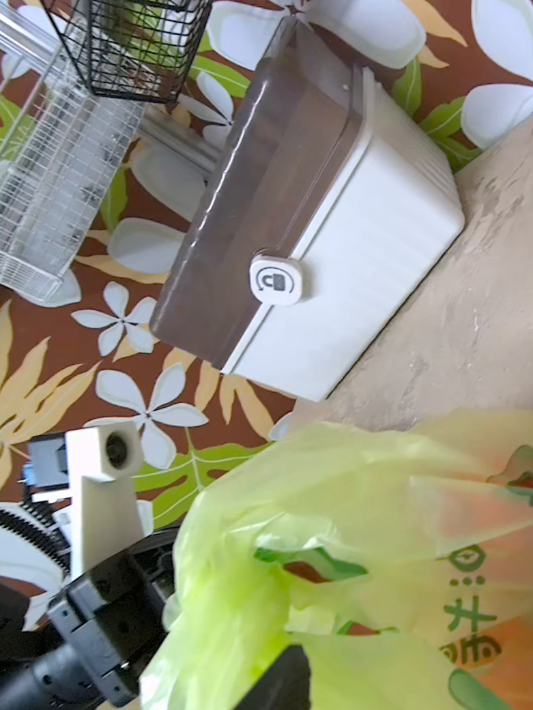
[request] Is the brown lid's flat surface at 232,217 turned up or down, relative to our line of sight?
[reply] Down.
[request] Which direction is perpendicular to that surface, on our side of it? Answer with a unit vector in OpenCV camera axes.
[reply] x=-0.19, y=0.64, z=-0.74
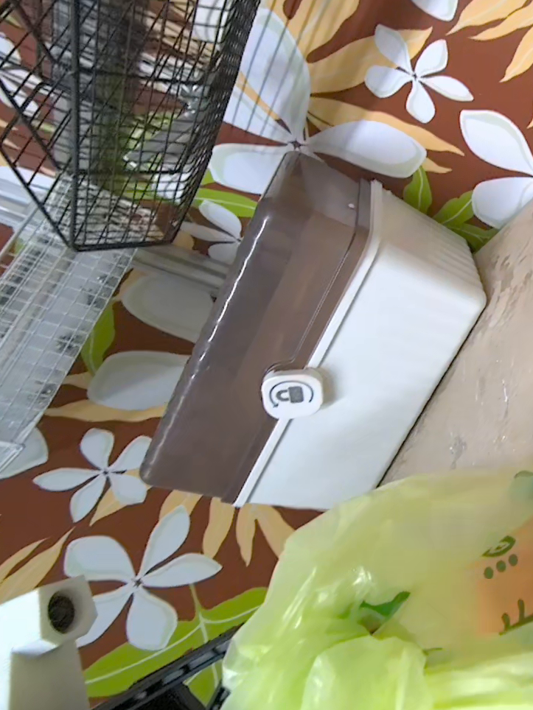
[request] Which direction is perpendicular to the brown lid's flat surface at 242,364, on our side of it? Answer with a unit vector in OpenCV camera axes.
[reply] x=-0.18, y=0.53, z=-0.83
